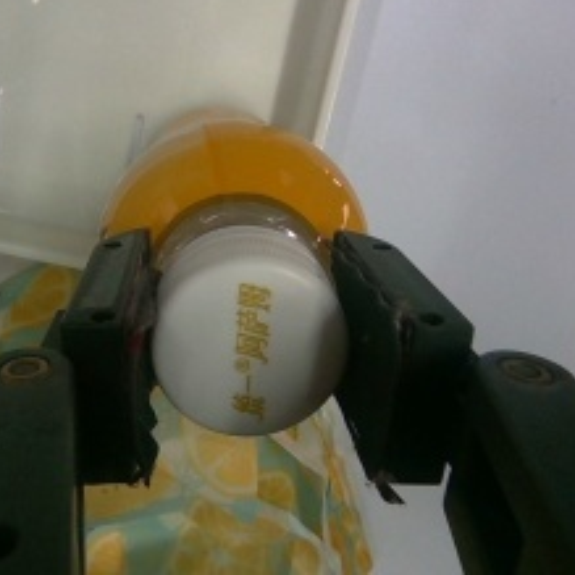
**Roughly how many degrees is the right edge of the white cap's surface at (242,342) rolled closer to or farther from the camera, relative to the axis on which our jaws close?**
0°

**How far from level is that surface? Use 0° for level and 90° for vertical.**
3°

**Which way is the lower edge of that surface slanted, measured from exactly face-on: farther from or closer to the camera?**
farther

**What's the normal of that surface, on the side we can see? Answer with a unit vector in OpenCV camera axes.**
[0.16, 0.26, -0.95]

